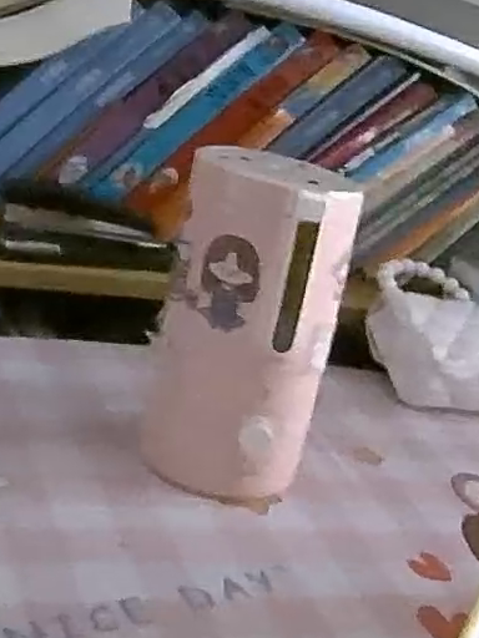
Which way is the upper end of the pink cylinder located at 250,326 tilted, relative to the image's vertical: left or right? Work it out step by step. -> Ends: upper 280,155; lower 215,497
Result: right
